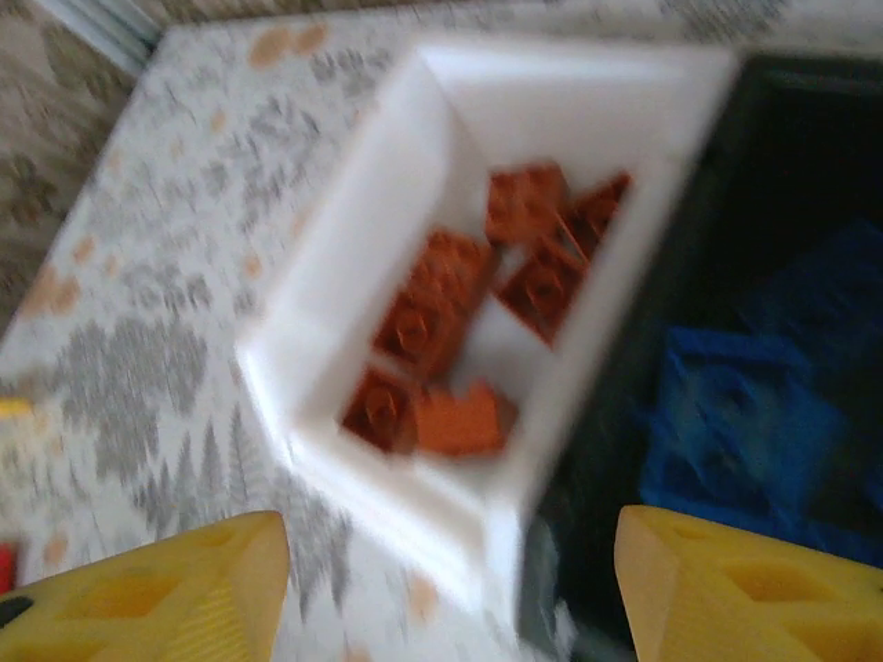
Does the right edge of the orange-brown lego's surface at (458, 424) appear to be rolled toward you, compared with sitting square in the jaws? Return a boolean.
true

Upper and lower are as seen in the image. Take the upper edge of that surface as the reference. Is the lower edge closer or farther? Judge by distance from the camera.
closer

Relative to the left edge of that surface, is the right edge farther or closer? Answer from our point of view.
closer

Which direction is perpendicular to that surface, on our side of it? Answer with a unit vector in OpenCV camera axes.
x=-0.39, y=-0.31, z=-0.87

